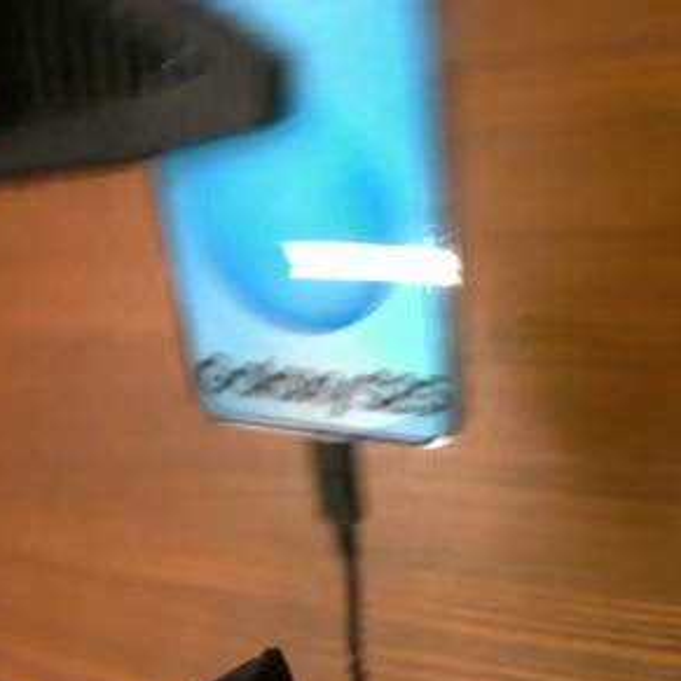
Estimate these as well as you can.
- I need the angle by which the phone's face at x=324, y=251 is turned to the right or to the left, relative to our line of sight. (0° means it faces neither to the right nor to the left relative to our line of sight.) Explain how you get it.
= Normal (right, down, forward): (-0.59, 0.22, -0.78)
Result: left by 38°
